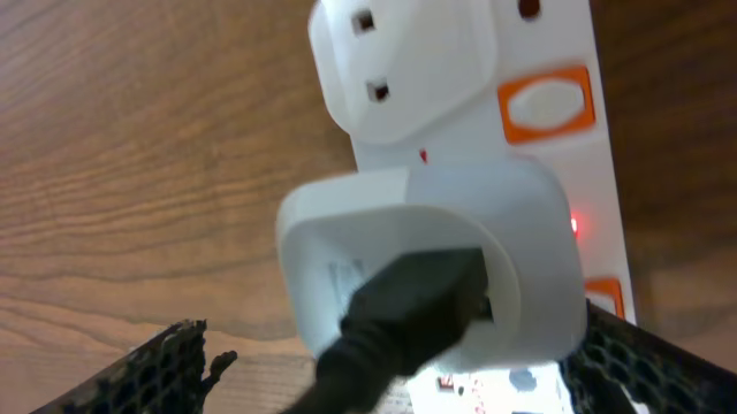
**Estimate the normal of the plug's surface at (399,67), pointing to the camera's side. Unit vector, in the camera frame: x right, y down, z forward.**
[-0.36, 0.21, -0.91]

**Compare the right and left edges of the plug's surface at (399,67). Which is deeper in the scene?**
Left

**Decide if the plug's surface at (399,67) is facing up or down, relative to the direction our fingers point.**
Up

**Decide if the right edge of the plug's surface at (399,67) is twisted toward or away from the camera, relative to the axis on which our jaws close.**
Toward

